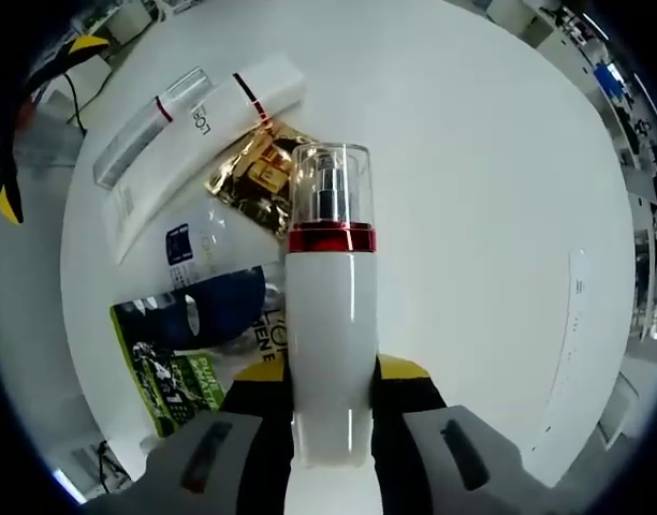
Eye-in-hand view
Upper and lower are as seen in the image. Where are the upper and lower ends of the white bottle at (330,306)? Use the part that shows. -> (329,143) and (332,466)
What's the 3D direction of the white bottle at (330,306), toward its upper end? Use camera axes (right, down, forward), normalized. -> x=-0.01, y=-0.99, z=0.11
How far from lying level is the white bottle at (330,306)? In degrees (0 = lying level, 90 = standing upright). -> 3°
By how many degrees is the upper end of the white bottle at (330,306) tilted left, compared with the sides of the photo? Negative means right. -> 0
